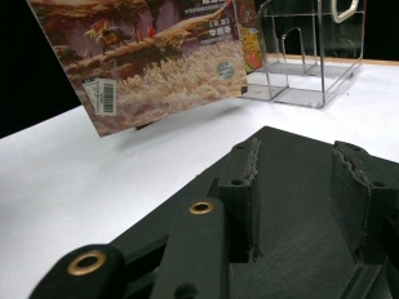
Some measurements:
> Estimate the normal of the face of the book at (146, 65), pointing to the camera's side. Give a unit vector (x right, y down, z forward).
[0.27, 0.38, -0.88]
